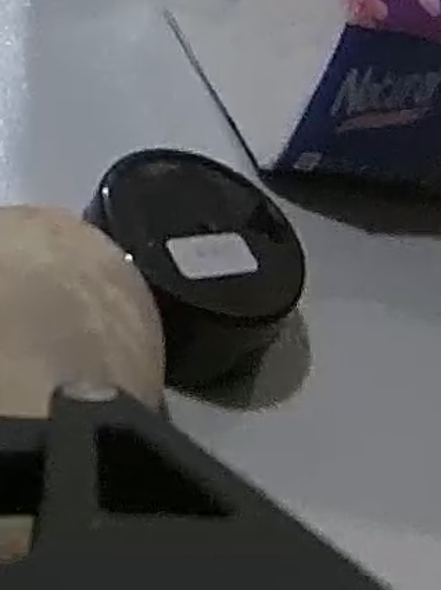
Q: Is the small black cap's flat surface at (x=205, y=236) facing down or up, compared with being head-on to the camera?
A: up
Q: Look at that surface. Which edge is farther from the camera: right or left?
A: the right edge
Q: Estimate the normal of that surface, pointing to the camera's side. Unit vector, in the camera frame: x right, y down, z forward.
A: [0.43, -0.68, -0.59]
